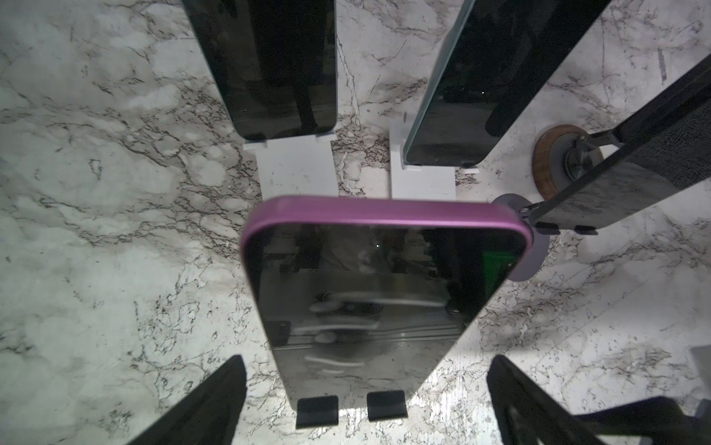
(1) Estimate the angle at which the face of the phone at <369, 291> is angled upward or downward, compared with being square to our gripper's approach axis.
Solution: 18° downward
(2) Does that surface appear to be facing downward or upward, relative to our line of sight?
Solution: downward
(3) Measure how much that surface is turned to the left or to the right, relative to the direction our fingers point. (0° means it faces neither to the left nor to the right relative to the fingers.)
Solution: 5° to the right
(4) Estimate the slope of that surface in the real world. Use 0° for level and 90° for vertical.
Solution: 49°
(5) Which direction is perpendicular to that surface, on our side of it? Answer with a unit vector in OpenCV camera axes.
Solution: (0.07, 0.69, -0.72)
